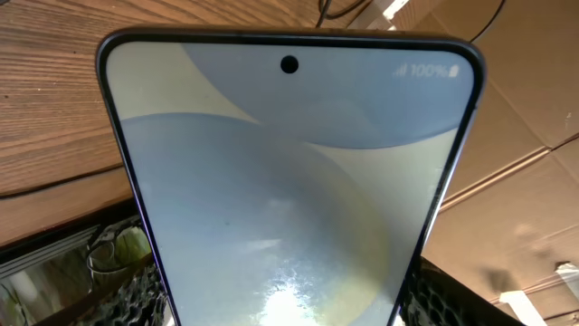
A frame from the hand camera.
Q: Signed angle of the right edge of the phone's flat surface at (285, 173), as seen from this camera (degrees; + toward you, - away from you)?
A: 3
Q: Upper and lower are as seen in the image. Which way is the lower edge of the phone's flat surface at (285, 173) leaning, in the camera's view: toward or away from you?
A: Away.
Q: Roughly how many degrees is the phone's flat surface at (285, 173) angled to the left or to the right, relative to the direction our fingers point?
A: 1° left.
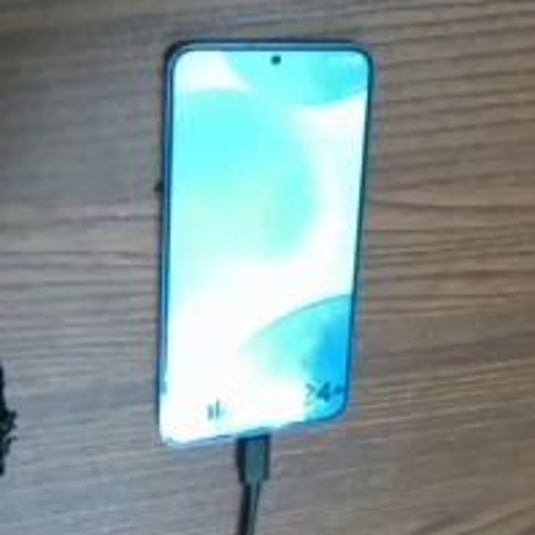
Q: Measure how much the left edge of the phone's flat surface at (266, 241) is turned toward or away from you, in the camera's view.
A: 14° toward.
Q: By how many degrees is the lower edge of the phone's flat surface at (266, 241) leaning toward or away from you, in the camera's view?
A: 25° away.
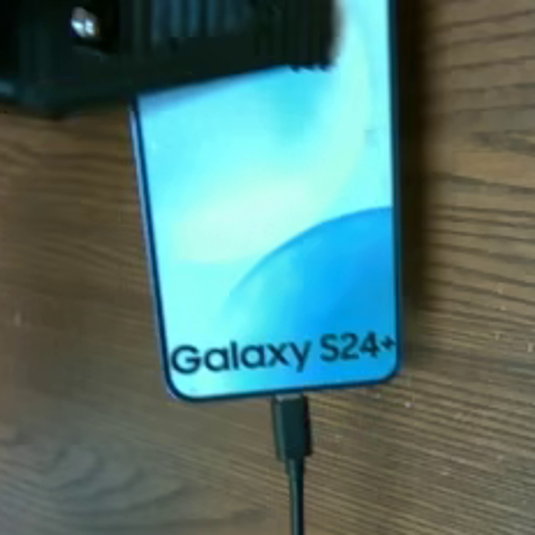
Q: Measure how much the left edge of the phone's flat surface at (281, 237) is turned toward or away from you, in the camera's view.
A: 3° away.
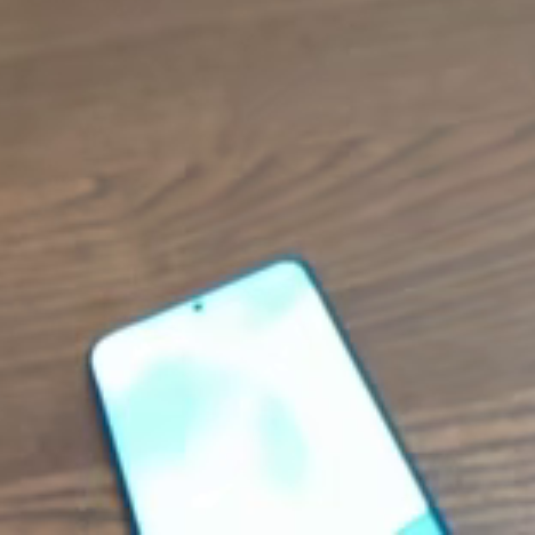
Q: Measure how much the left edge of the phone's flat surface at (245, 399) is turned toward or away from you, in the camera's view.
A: 14° away.
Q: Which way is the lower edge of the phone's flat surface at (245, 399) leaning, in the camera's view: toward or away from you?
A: Toward.
